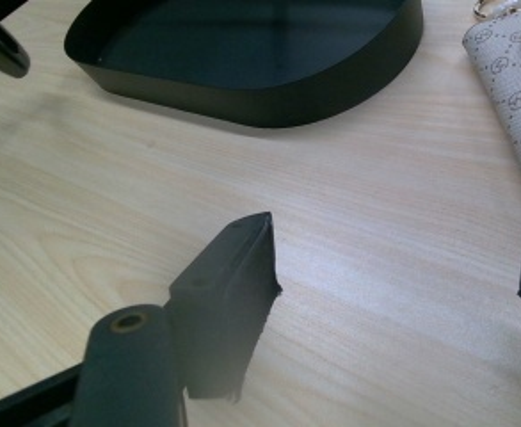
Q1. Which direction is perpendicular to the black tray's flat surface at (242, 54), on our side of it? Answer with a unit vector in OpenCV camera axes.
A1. (-0.47, -0.51, -0.73)

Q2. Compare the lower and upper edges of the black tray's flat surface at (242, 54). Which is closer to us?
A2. Lower.

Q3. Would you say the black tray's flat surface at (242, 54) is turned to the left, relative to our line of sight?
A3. Yes.

